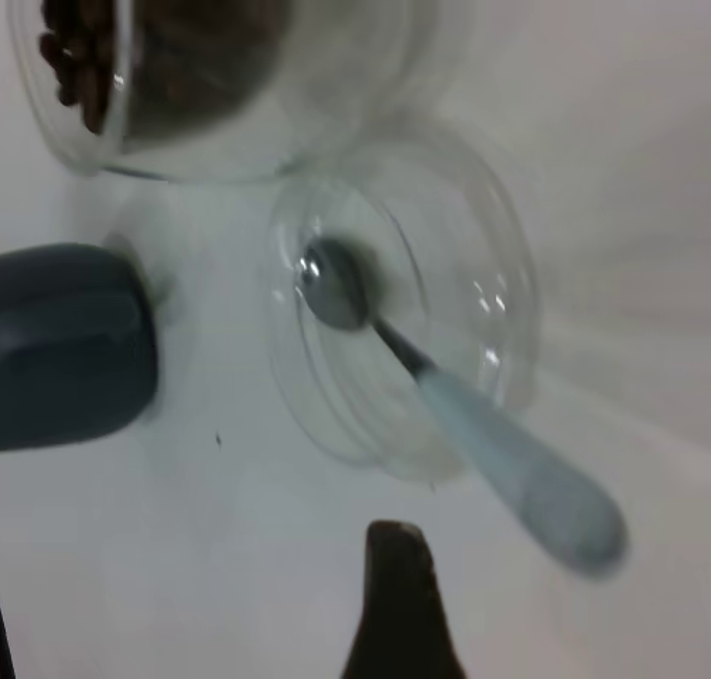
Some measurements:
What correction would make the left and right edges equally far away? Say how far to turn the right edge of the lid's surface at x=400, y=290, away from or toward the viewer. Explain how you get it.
Normal (right, down, forward): (-0.81, 0.16, -0.56)
Result: Turn it away from the viewer by 52 deg.
